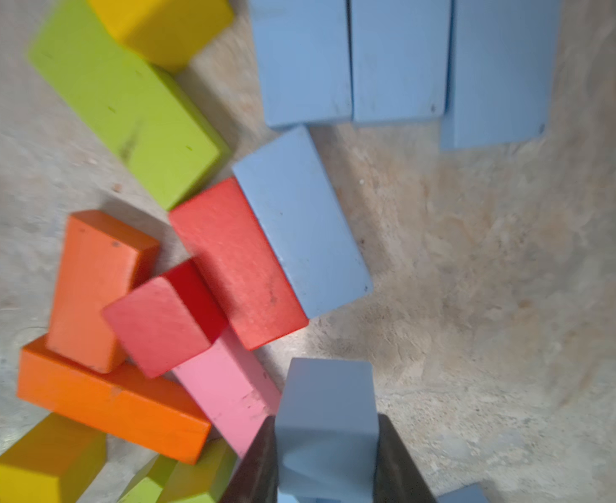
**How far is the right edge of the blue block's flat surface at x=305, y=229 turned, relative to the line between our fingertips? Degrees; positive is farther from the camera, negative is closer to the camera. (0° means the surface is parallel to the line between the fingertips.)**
-3

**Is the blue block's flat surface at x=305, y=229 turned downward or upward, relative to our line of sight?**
down

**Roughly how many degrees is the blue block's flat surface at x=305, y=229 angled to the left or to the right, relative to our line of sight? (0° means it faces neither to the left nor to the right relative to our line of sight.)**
7 deg left

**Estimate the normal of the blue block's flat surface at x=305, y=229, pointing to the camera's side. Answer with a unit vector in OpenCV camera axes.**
x=-0.12, y=0.28, z=-0.95

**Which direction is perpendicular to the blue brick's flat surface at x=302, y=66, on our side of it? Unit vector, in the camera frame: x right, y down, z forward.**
x=-0.10, y=0.26, z=-0.96

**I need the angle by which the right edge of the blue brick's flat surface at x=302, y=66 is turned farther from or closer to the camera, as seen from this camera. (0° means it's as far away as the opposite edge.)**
6 deg closer

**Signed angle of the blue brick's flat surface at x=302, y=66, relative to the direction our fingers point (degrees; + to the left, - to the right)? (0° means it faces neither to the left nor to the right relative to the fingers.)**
2

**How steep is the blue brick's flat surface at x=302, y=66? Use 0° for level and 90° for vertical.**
1 deg

